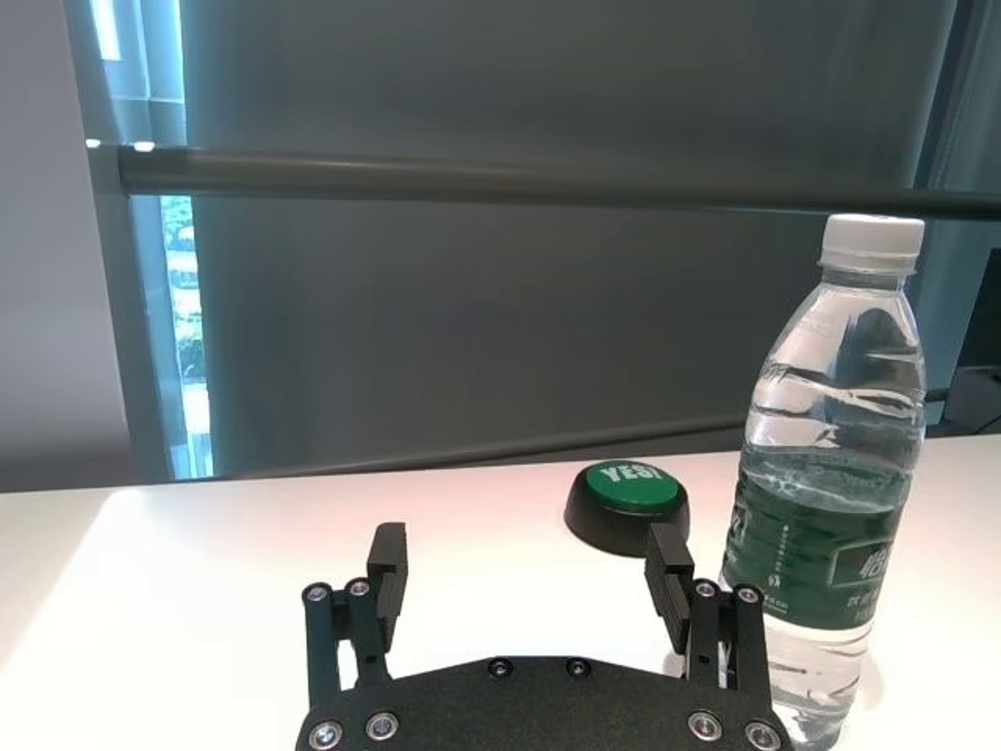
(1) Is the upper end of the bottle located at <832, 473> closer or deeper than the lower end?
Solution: closer
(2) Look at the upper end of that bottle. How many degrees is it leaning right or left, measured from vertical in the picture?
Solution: 8° right
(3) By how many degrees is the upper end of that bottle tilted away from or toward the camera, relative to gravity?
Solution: 5° away
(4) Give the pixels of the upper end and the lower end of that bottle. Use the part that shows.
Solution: <865, 214> and <795, 746>
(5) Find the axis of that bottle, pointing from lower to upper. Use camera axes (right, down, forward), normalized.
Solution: [0.02, -0.98, -0.19]
